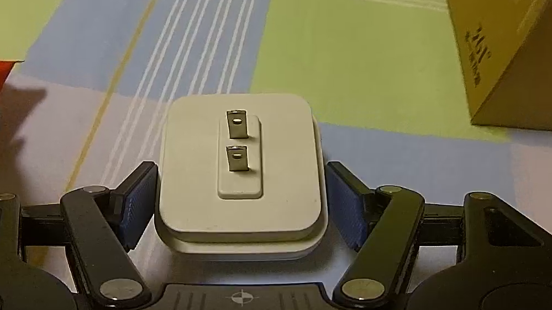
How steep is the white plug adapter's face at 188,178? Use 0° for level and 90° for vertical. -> 2°
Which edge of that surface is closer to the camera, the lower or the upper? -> The lower edge
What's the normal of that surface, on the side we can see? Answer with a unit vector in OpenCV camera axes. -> x=0.04, y=-0.45, z=-0.89
